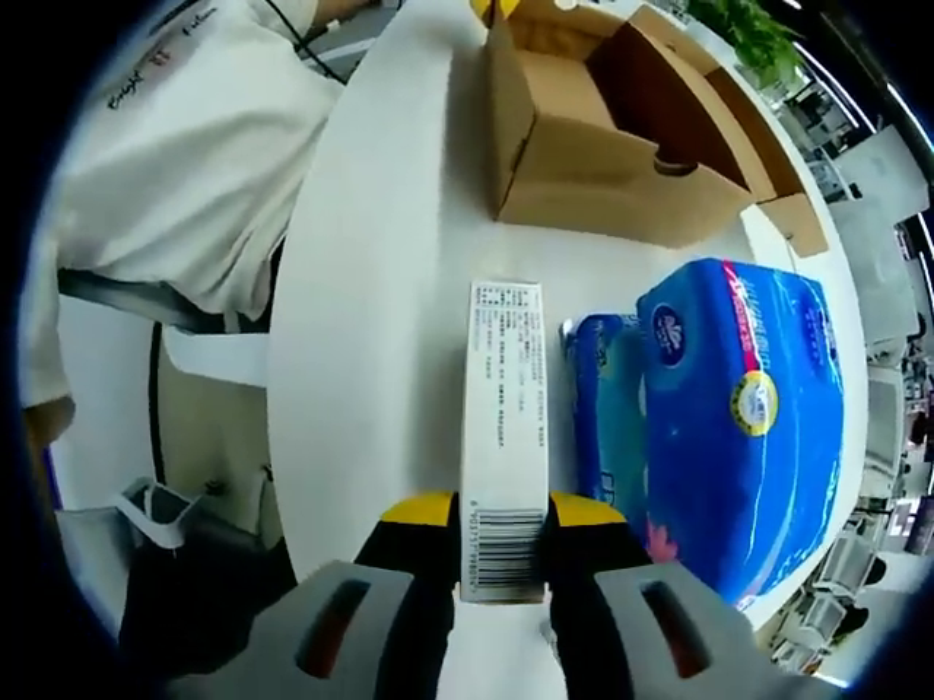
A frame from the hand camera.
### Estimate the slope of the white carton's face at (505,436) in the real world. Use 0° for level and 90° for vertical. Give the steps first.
Normal (right, down, forward): [0.00, -0.32, -0.95]
Up: [0.08, -0.15, -0.99]
Result: 11 deg

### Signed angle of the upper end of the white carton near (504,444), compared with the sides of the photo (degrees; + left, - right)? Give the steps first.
Ends: upper (507,282); lower (499,603)
Result: -1

